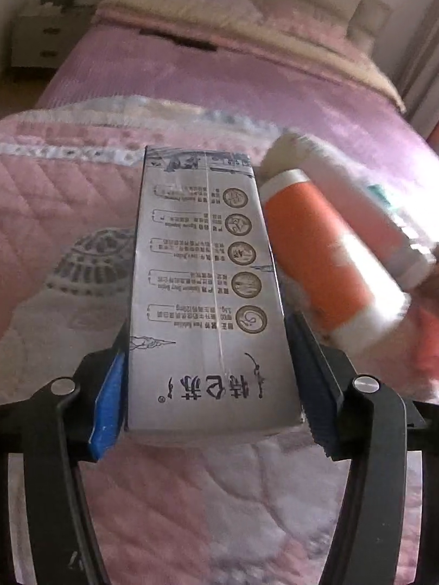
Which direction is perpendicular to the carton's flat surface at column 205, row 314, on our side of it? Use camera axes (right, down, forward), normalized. (0.11, -0.46, -0.88)
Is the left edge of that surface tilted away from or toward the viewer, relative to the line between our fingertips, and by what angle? 5° toward the viewer
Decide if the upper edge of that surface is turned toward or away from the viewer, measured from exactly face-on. away from the viewer
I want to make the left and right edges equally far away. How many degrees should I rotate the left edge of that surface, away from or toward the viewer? turn it 5° away from the viewer
